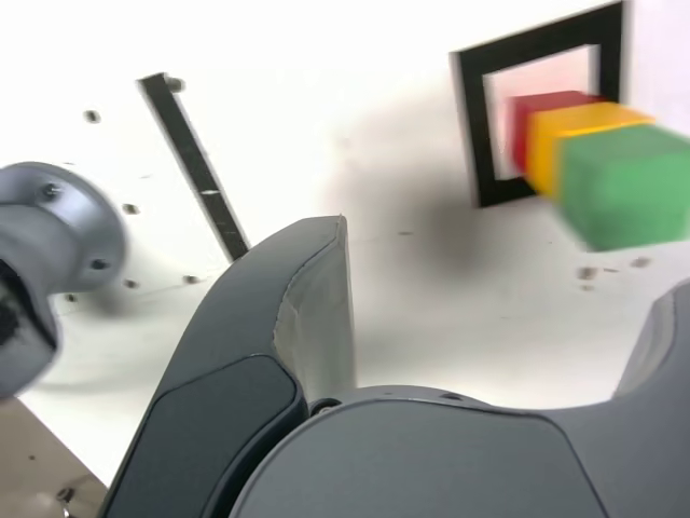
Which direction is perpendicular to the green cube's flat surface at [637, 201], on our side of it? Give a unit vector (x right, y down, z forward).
(-0.11, 0.47, -0.87)
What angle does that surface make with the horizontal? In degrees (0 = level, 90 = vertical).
6 degrees
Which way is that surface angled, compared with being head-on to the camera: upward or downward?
down
